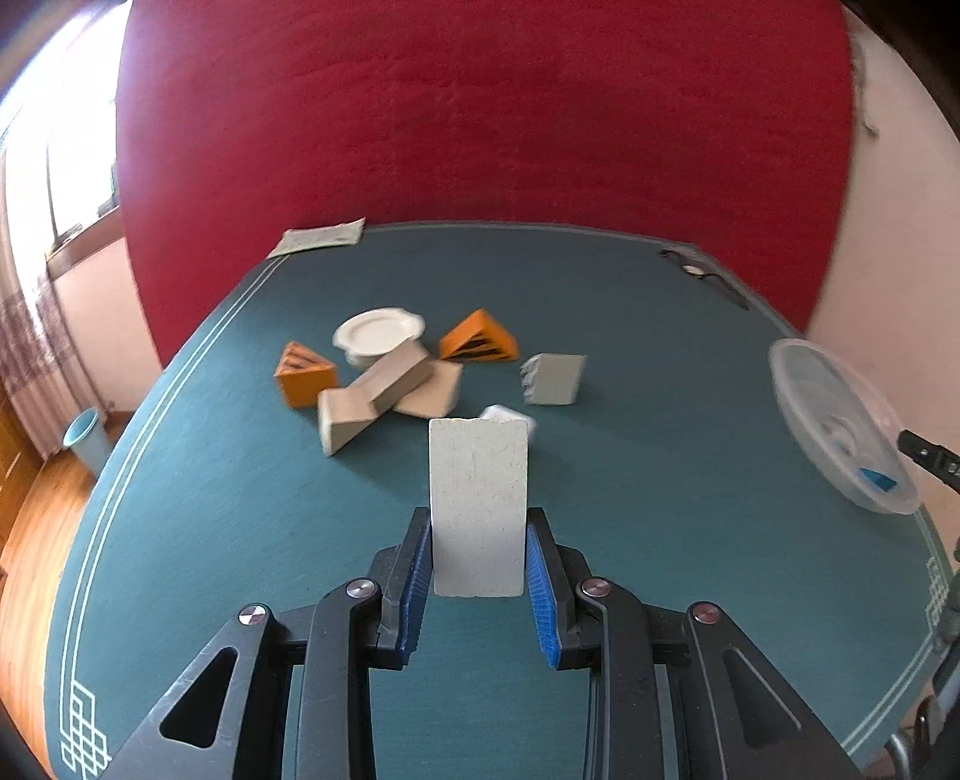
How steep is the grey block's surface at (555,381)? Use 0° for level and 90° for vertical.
87°.
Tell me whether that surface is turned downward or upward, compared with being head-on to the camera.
Down.
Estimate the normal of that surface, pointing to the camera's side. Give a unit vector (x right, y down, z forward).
(0.02, 0.61, -0.79)
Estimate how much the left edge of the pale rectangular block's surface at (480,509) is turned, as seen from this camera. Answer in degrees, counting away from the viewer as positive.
1
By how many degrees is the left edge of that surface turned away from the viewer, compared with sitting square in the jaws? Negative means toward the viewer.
1
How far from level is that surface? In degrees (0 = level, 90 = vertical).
46°.
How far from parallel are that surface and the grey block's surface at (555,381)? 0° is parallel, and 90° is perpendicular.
41°.
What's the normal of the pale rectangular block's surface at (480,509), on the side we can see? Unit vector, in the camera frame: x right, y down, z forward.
(-0.01, -0.05, -1.00)
